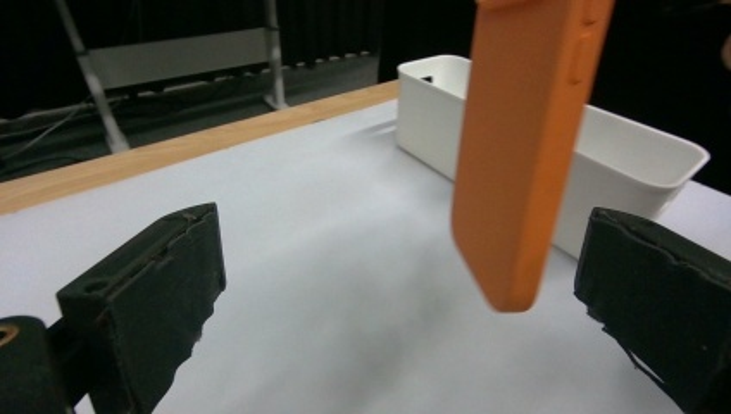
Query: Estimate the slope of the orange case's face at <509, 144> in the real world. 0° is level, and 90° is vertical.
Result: 88°
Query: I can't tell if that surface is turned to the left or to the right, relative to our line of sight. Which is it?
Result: Left
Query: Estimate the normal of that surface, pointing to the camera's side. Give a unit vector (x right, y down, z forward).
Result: [-0.99, -0.02, -0.11]
